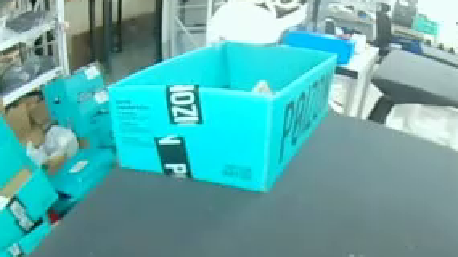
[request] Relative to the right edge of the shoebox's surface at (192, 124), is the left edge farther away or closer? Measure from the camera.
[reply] farther away
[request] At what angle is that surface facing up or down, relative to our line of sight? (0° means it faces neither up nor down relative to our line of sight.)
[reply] down by 25°
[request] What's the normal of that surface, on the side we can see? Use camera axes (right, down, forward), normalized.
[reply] [-0.41, 0.37, -0.83]
